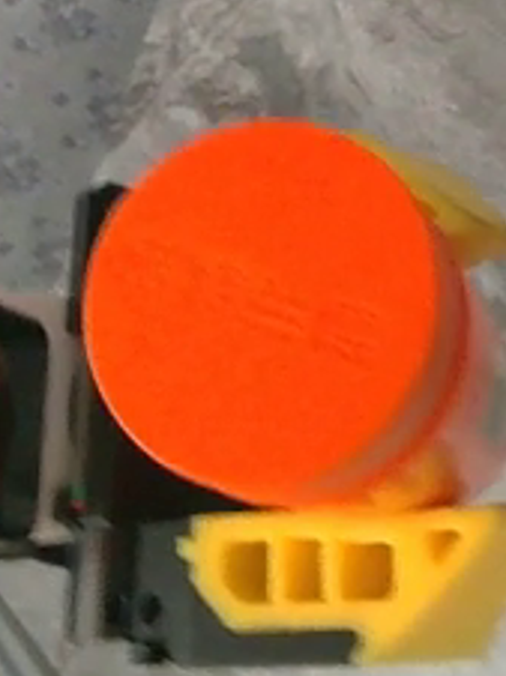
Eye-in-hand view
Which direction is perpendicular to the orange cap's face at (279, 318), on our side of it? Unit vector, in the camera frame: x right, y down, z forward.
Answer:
(-0.26, -0.13, -0.96)
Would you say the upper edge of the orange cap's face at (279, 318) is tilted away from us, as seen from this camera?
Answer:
Yes
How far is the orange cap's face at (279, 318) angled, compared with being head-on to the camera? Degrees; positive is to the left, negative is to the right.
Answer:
14
